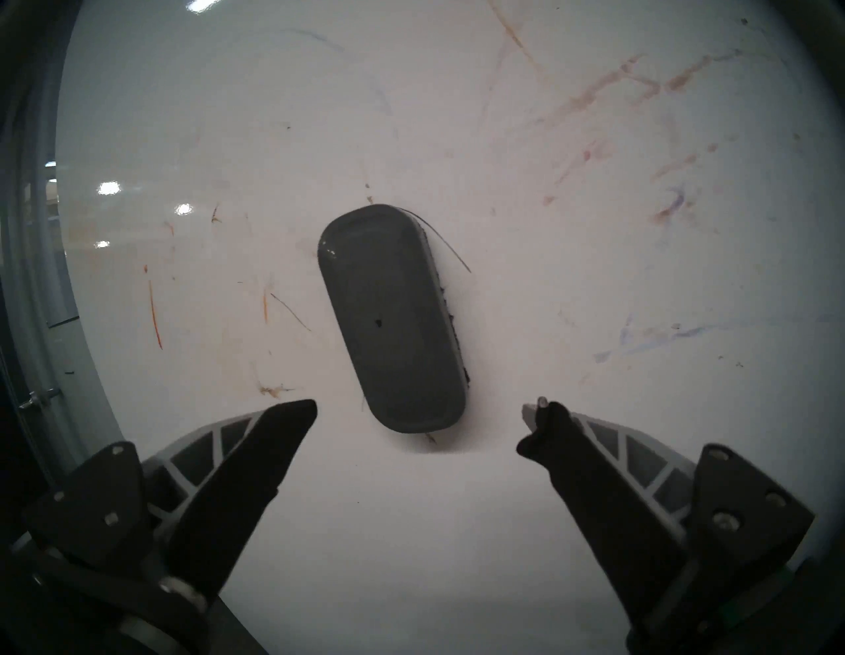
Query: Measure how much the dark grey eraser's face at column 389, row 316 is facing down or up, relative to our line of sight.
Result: Down by 15°
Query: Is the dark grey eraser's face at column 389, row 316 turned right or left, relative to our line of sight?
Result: Left
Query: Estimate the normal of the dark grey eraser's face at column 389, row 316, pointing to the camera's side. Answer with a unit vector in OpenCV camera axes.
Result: [-0.25, 0.27, -0.93]
